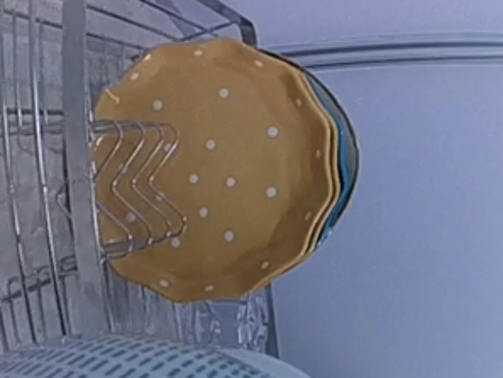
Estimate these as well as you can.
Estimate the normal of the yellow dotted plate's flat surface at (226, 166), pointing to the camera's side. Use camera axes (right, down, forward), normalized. [-0.01, 0.05, -1.00]
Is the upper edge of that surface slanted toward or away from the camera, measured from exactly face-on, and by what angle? 1 degree toward
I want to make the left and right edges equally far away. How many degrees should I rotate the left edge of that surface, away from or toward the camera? turn it 3 degrees toward the camera
